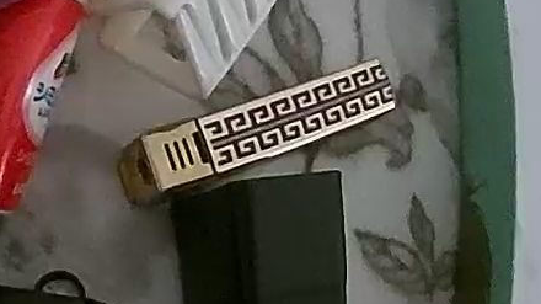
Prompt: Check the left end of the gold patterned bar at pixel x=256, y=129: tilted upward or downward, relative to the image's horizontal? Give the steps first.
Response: Ends: left x=119, y=177; right x=390, y=79
Result: Downward

